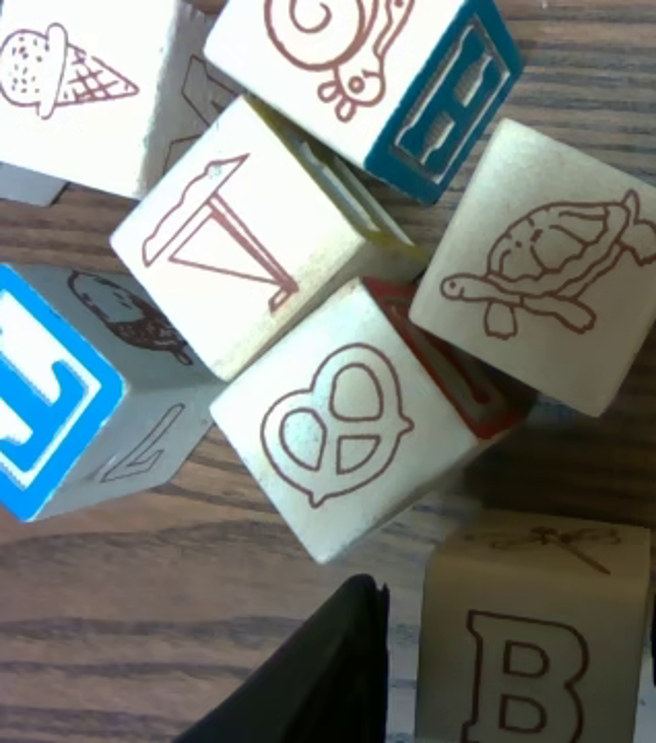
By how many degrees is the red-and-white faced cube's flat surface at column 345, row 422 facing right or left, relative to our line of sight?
26° left
